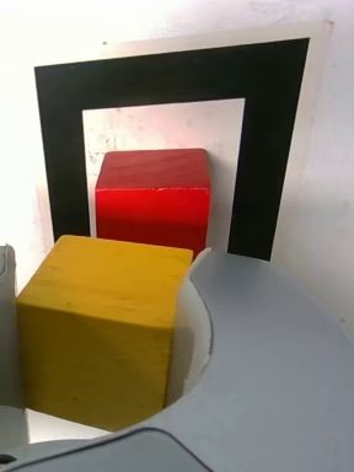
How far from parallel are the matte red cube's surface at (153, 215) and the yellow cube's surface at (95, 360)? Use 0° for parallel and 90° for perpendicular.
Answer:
7 degrees
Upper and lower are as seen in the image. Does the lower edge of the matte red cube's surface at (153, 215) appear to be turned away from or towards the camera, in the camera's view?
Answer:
away from the camera
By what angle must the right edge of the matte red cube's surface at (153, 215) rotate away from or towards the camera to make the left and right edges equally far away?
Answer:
turn it away from the camera by 3 degrees
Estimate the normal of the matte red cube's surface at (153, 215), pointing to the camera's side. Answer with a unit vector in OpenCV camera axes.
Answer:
[0.00, 0.44, -0.90]
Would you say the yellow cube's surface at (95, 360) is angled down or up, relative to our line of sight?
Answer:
down
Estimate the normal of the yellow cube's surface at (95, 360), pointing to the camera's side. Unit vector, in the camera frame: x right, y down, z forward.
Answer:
[-0.05, 0.33, -0.94]
